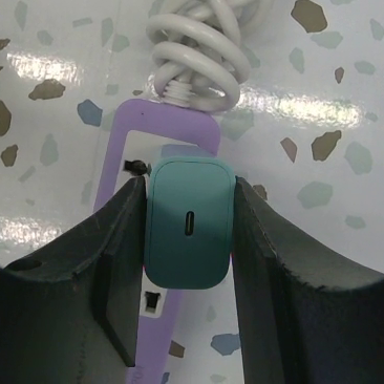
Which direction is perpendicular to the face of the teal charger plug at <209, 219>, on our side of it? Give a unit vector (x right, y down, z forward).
x=0.10, y=0.19, z=-0.98

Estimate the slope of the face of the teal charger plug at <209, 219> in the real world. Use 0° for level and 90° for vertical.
5°

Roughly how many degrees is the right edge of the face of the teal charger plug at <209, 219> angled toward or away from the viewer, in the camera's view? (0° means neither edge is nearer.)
8° away from the viewer

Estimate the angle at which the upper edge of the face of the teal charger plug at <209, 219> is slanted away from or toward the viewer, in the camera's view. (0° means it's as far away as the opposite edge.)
15° toward the viewer

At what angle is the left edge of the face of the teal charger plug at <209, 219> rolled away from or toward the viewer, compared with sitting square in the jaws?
6° toward the viewer

